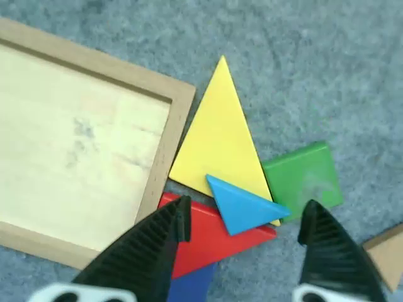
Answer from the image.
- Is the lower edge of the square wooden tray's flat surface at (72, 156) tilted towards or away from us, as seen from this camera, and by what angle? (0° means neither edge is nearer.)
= 16° away.
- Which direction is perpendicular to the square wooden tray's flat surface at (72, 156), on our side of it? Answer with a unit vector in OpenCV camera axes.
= (-0.04, 0.24, -0.97)
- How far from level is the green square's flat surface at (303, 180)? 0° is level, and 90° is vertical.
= 1°.
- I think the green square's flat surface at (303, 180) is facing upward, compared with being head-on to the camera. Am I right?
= No.
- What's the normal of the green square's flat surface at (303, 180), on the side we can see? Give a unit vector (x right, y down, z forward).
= (-0.03, 0.22, -0.98)
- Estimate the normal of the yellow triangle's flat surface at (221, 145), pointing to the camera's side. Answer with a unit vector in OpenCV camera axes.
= (-0.06, 0.22, -0.97)
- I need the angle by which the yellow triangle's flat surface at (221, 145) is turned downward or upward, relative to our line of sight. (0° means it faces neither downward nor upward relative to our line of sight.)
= 12° down.
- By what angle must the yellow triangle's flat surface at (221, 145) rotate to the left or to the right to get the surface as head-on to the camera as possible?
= 0°.
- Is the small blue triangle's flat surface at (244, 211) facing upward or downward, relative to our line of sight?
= Down.
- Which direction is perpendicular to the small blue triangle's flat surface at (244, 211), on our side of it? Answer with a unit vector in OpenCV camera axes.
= (-0.04, 0.17, -0.98)
